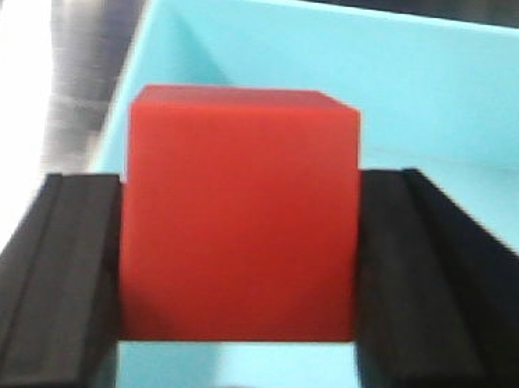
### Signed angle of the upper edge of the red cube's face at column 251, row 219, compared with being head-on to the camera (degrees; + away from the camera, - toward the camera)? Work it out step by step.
Normal (right, down, forward): x=0.14, y=0.35, z=-0.93
Result: -23

